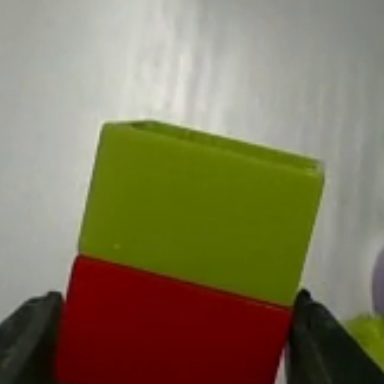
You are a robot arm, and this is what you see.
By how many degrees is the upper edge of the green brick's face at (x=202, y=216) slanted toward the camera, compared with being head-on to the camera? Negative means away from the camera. 3
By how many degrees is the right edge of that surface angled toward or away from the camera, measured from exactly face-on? Toward by 5°.
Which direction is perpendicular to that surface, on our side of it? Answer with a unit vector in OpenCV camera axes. x=-0.11, y=0.03, z=-0.99
